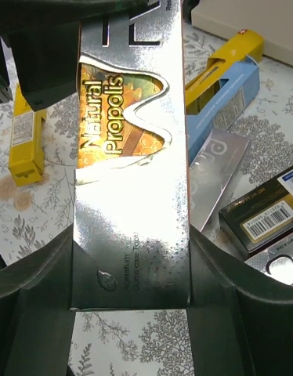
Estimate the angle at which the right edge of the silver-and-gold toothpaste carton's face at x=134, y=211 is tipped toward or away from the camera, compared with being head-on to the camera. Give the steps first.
Normal (right, down, forward): [0.00, -0.23, -0.97]
Result: 2° toward the camera
